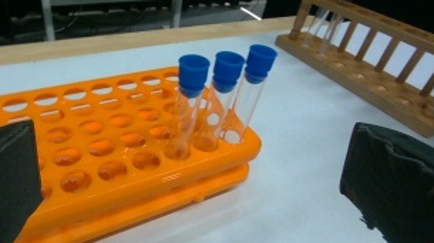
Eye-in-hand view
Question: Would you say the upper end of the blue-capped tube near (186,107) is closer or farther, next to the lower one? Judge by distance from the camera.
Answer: Closer.

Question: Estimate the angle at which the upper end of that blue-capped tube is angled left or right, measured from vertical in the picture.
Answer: 12 degrees right.

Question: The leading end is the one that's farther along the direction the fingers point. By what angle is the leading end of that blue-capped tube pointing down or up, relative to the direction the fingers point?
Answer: 63 degrees down.

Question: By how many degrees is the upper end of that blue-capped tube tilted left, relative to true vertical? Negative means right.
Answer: -2

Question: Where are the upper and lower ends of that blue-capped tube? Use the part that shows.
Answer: (197,55) and (175,159)

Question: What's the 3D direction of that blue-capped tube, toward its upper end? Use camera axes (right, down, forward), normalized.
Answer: (0.22, -0.69, -0.69)

